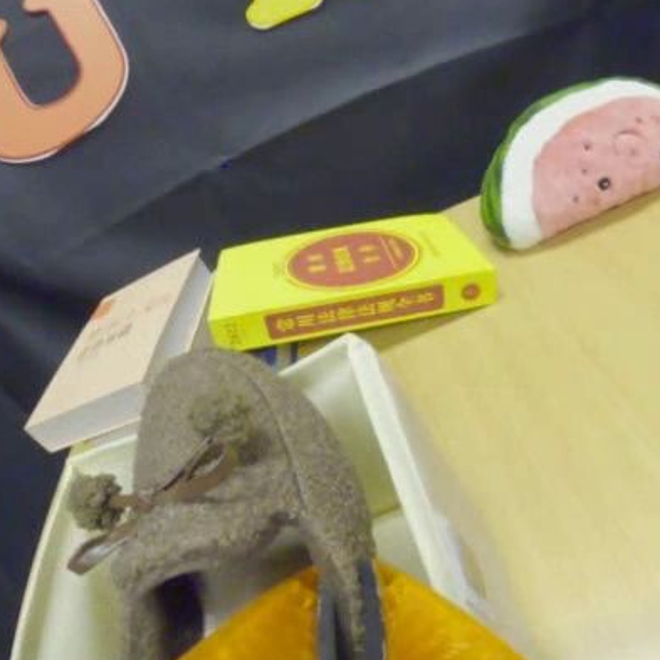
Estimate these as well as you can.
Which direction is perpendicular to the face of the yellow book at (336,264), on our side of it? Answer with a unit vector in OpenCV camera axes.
x=-0.16, y=-0.78, z=-0.60
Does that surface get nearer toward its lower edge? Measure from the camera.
Yes
